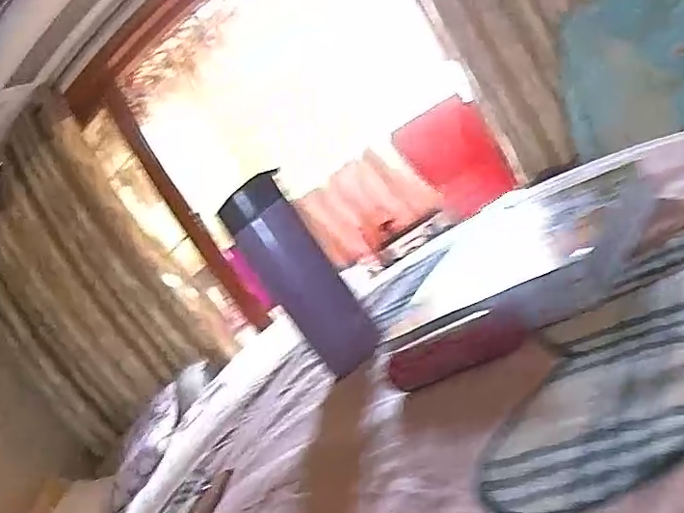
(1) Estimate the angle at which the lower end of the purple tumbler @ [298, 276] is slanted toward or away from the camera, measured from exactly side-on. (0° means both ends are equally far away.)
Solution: 4° away
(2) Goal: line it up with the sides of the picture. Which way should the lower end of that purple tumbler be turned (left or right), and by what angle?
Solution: turn it 36° left
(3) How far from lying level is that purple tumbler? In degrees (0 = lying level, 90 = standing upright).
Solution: 86°
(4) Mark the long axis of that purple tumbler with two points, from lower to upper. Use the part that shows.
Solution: [363, 362] and [237, 189]
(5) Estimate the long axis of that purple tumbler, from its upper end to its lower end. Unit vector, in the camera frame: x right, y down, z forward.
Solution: [0.60, 0.80, 0.08]
